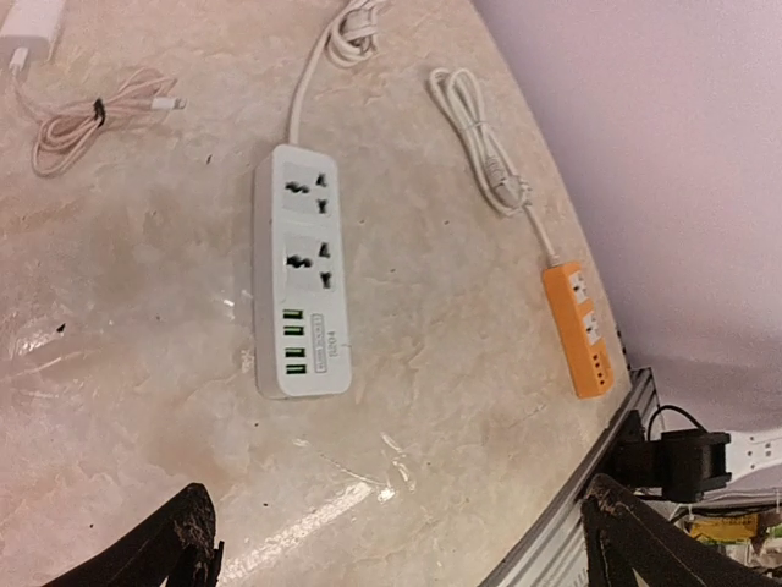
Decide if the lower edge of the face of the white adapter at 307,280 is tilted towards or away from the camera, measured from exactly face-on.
Towards.
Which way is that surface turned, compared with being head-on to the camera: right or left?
Right.
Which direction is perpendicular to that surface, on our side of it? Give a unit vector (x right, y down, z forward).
(0.60, -0.24, -0.76)
